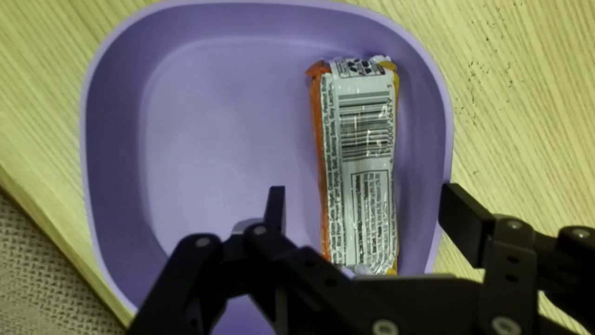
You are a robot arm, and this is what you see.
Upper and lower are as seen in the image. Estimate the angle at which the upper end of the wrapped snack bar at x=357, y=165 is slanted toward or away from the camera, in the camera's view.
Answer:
15 deg toward
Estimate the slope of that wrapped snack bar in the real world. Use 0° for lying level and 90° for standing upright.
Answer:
1 deg
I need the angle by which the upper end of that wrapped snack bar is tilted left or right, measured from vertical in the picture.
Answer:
1 deg left
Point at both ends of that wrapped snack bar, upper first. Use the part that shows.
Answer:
x=355, y=57 and x=359, y=273
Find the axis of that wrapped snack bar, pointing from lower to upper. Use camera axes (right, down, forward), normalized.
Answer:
(-0.05, -0.97, -0.23)
